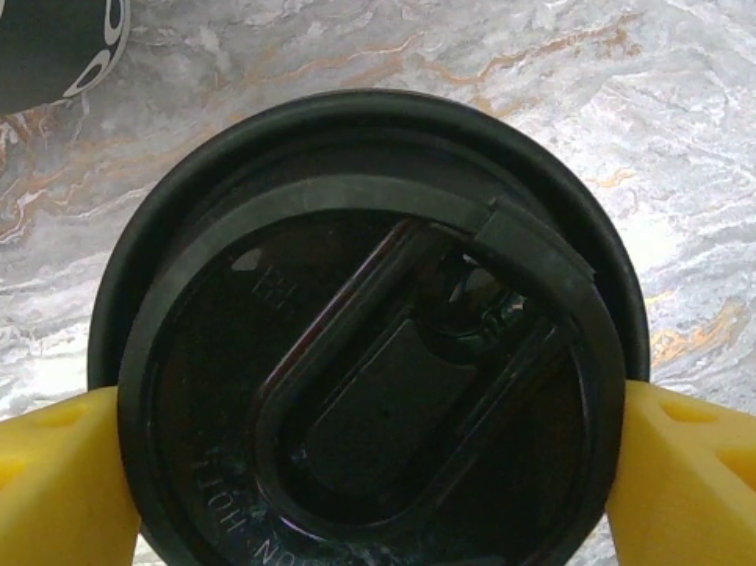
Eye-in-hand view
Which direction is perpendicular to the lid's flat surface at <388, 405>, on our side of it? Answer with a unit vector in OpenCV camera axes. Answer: [0.00, 0.37, -0.93]
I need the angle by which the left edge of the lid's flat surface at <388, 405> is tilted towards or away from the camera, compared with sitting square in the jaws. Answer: 1 deg away from the camera
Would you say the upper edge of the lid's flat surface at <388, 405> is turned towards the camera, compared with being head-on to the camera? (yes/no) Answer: yes
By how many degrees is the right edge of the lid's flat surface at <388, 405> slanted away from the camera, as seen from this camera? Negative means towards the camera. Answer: 1
